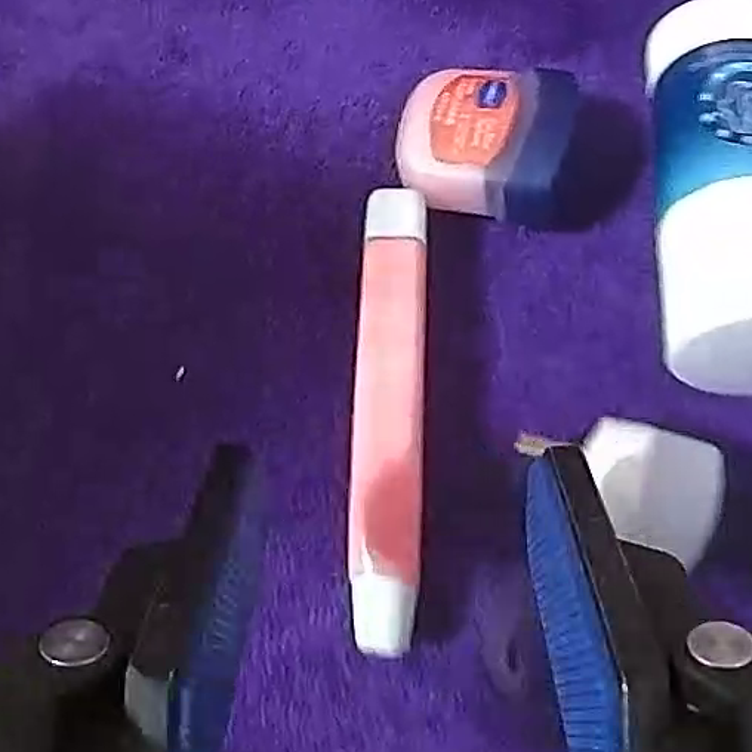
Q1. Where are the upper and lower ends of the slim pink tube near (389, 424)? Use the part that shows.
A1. (396, 189) and (382, 658)

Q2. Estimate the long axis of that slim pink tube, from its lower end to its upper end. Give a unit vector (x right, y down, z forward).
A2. x=0.04, y=-0.93, z=0.36

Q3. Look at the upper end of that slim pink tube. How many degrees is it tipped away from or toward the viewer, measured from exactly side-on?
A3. 20 degrees away from the viewer.

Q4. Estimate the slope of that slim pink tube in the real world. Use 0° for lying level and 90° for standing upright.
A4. 2 degrees.

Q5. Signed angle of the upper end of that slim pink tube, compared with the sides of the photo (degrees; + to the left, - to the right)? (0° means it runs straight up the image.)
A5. -2

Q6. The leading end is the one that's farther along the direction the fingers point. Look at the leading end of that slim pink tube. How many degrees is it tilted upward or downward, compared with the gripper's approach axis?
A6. 45 degrees upward.

